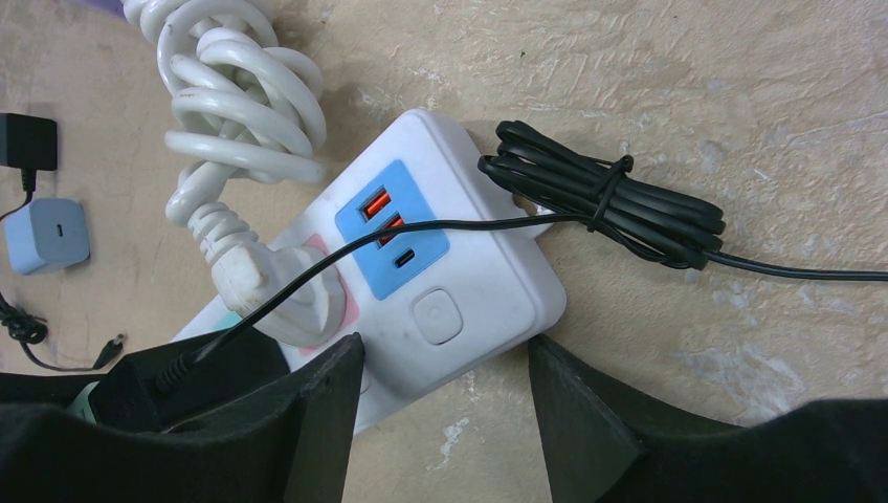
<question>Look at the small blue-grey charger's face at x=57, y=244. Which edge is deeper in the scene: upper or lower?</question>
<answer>Upper.</answer>
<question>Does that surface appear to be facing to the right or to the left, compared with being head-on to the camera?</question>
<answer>Right.</answer>
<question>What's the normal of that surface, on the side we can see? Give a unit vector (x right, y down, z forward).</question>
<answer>[0.80, -0.22, -0.56]</answer>
